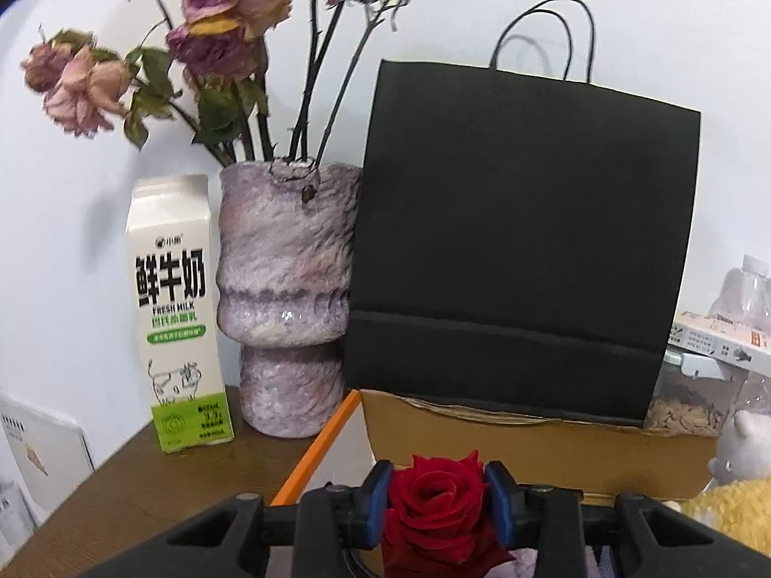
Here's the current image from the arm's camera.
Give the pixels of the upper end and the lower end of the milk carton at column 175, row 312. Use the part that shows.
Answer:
column 171, row 176 and column 199, row 447
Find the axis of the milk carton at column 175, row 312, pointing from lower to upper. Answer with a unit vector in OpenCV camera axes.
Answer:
(0.02, -0.98, -0.18)
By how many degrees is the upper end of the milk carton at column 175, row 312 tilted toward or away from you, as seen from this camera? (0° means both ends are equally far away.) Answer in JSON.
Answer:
{"direction": "toward", "degrees": 13}
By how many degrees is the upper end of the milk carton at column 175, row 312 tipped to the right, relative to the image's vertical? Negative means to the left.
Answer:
-6
